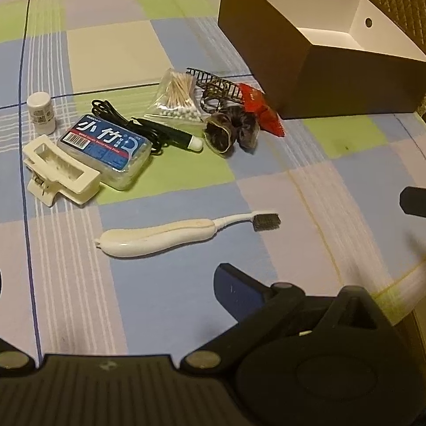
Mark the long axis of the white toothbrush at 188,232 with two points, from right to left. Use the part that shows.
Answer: 279,211 and 96,251
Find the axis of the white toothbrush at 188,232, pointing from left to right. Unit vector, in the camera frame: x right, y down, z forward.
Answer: [0.89, -0.18, 0.42]
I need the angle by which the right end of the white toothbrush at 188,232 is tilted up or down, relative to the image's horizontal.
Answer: 12° up.
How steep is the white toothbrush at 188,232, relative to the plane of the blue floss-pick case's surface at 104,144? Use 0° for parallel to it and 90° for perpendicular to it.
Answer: 4°.
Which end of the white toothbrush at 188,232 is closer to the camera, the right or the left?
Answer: Left.
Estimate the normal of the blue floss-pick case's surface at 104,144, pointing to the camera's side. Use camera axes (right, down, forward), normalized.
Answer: [0.22, -0.49, -0.84]
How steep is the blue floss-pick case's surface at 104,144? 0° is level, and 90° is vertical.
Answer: 1°.
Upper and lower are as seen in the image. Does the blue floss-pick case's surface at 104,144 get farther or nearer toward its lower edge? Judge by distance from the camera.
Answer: Nearer.
